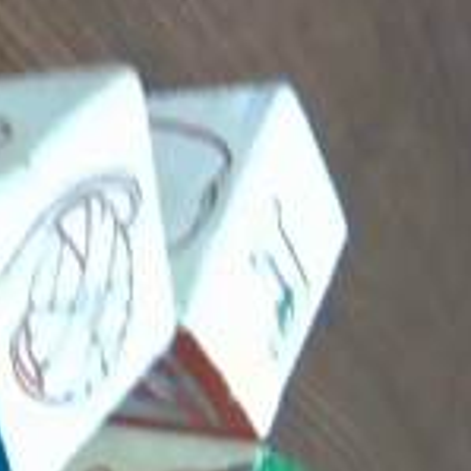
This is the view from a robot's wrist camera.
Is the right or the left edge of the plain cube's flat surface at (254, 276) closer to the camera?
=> Left.
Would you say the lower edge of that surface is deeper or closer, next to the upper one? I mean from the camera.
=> Deeper.
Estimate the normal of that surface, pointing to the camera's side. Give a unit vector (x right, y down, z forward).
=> (0.90, 0.07, -0.44)
